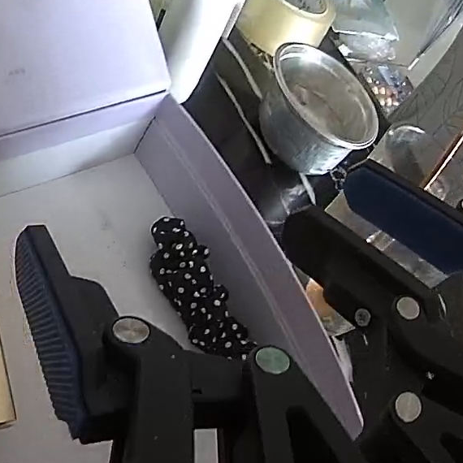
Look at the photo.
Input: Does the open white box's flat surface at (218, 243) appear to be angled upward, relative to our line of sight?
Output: No
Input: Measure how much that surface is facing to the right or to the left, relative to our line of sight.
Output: Left by 40°
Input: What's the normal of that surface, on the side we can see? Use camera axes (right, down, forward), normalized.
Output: (-0.60, 0.28, -0.75)
